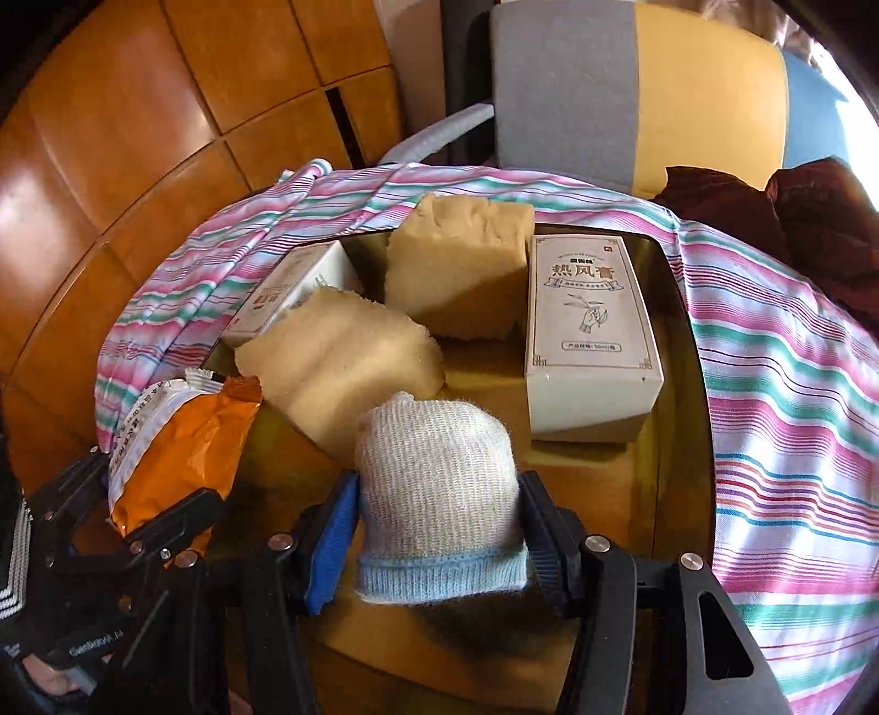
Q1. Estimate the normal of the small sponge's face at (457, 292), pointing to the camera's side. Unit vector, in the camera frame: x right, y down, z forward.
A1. [-0.20, 0.73, -0.65]

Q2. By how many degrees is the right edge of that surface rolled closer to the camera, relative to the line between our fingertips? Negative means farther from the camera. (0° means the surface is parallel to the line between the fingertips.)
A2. 12

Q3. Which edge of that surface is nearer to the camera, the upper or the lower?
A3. The upper edge

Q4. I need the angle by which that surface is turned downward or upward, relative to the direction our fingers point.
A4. 39° downward

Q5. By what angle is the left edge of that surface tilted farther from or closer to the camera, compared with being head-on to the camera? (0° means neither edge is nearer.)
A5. 12° farther from the camera

